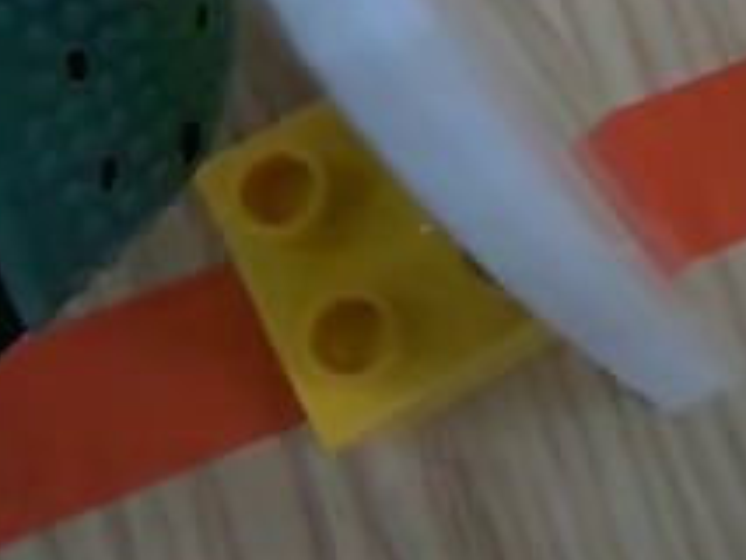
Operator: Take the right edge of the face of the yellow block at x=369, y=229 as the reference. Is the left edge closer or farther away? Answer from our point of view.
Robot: farther away
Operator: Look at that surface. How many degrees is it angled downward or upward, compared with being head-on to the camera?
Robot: 4° up
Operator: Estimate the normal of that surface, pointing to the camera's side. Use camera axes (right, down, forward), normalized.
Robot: (-0.29, -0.04, -0.96)
